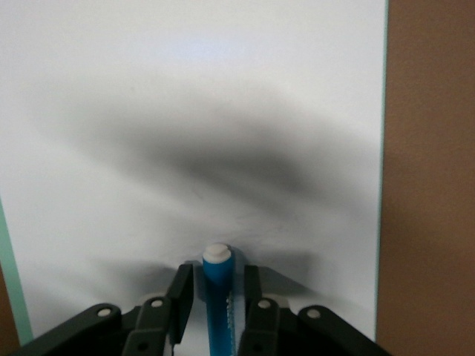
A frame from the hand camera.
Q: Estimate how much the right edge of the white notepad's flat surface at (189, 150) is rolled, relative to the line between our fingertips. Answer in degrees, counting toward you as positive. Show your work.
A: Normal (right, down, forward): [-0.06, 0.20, -0.98]
Line between the fingertips: [1.00, -0.01, 0.00]
Result: 4
